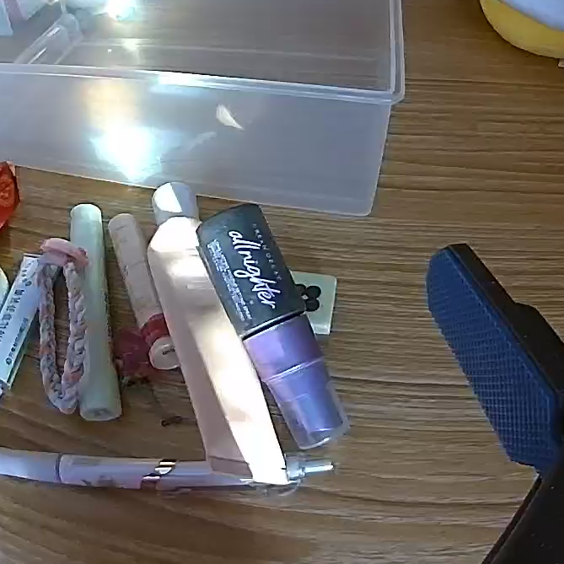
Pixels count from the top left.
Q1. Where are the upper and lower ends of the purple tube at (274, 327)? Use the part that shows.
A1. (222, 211) and (327, 441)

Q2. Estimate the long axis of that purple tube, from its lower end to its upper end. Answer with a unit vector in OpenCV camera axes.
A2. [-0.42, -0.90, 0.14]

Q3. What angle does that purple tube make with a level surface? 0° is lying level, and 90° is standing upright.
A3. 23 deg

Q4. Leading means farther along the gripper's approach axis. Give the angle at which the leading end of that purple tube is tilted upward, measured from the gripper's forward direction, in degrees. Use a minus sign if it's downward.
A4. 43

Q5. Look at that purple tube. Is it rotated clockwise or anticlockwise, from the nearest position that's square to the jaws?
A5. anticlockwise

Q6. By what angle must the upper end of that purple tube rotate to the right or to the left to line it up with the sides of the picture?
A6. turn it 25 deg to the right

